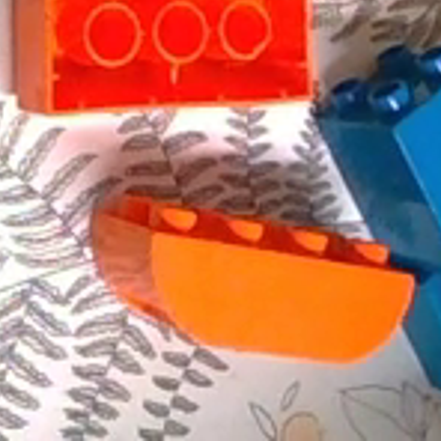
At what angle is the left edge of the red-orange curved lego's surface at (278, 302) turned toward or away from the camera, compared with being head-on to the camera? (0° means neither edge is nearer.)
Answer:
toward by 31°
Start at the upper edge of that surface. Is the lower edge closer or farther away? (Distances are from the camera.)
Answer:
farther away
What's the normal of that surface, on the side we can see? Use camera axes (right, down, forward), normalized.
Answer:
x=0.47, y=0.16, z=-0.87
